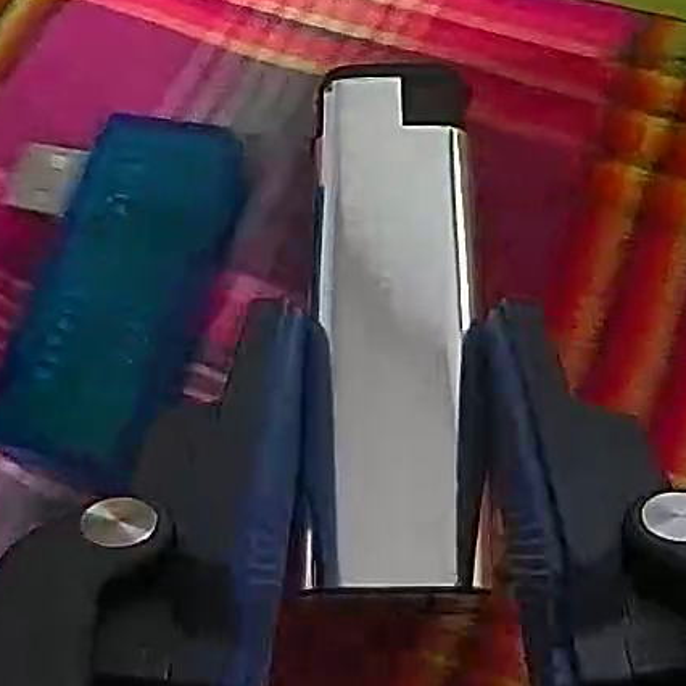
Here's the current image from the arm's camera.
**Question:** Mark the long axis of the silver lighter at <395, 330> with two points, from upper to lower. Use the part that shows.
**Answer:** <390, 65> and <400, 592>

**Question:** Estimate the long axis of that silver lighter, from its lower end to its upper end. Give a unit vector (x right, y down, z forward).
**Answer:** x=0.01, y=-0.92, z=0.40

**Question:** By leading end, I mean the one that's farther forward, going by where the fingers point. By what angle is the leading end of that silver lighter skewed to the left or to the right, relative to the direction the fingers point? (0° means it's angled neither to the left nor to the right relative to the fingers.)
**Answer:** 1 degree left

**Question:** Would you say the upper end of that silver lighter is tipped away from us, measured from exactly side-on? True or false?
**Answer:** true

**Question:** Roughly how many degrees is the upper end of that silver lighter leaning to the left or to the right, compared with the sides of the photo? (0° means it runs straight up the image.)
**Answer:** 1 degree left

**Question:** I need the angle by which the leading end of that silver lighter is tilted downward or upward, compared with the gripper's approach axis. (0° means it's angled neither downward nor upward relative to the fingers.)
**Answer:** 36 degrees up

